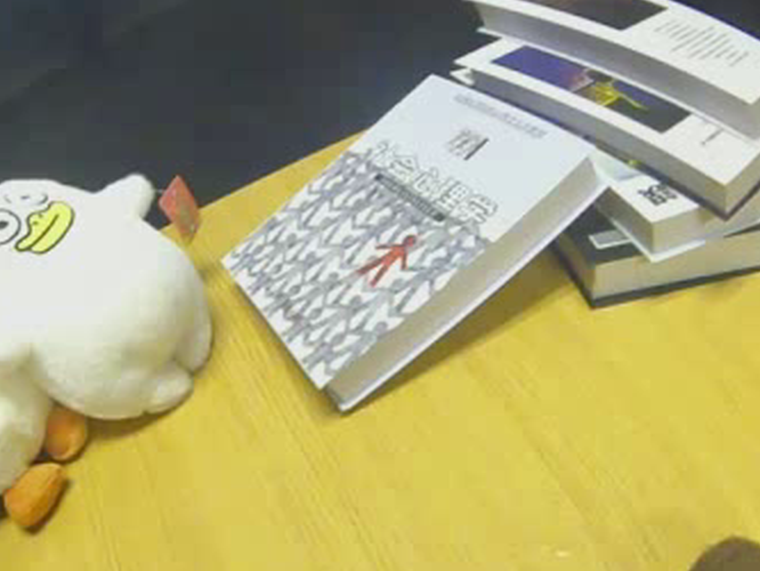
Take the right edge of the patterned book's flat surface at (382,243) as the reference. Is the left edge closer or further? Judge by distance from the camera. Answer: Further
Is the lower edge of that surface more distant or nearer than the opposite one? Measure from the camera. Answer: Nearer
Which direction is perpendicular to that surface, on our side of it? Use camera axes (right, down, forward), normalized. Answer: [-0.45, -0.58, -0.68]
